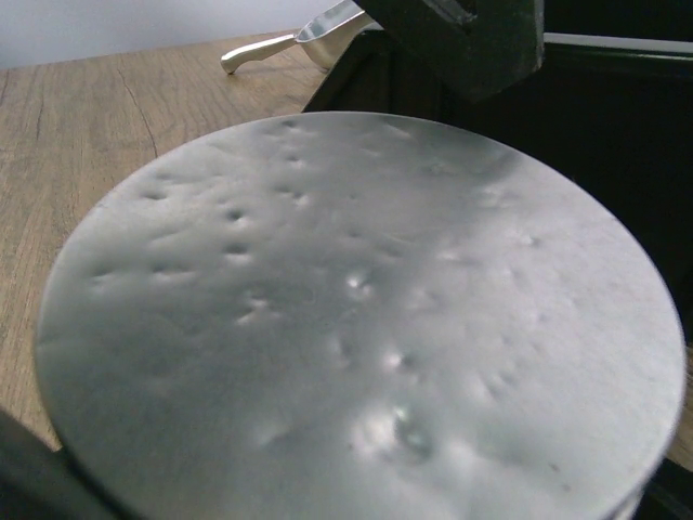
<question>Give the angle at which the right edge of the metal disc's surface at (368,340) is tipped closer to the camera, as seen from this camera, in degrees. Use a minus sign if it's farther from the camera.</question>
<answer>-4</answer>
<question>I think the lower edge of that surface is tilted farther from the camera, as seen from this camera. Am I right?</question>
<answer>no</answer>
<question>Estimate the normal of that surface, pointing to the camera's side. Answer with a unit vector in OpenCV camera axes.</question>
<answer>[0.01, -0.67, -0.74]</answer>
